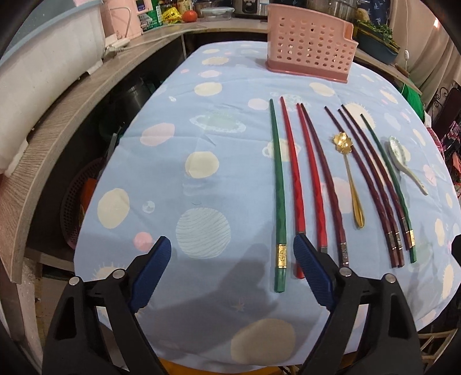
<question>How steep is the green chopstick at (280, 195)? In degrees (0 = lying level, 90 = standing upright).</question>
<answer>0°.</answer>
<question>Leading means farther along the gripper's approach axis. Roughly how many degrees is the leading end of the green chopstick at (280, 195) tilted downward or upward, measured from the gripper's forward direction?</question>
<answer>46° up.</answer>
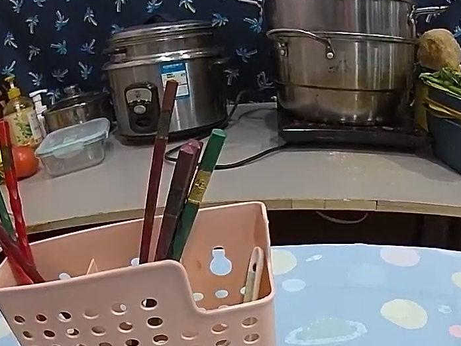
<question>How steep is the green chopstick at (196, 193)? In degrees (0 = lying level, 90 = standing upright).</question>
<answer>62°.</answer>
